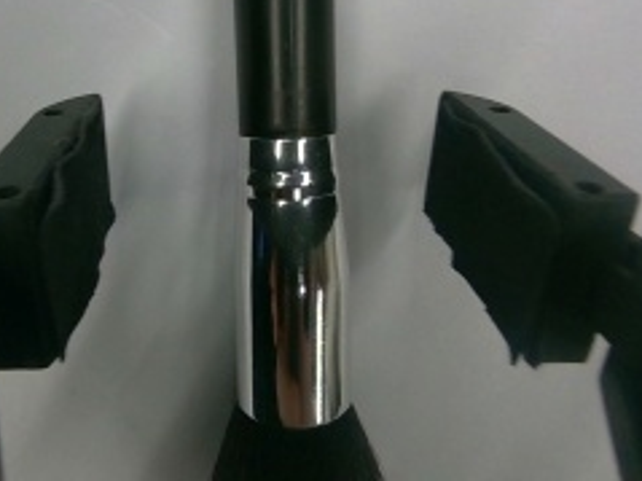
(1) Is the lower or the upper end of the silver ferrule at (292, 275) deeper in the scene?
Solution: the lower end
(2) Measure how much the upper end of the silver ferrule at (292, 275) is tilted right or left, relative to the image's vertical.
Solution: 0°
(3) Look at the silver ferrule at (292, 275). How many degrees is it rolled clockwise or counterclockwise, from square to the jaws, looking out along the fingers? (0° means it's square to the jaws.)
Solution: counterclockwise by 1°
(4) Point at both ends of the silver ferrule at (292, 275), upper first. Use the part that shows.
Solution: (292, 137) and (292, 426)
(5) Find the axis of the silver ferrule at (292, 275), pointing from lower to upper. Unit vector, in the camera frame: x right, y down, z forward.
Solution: [0.01, -0.97, -0.23]
